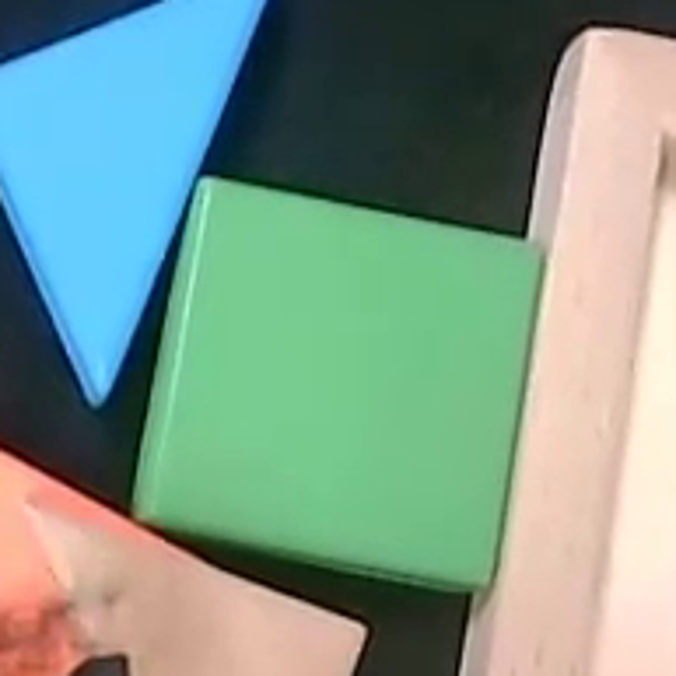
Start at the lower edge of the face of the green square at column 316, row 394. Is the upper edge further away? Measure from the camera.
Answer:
Yes.
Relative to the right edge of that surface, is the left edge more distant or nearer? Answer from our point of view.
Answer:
Nearer.
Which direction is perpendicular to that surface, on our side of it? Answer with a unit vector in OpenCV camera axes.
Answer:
(0.26, -0.17, -0.95)
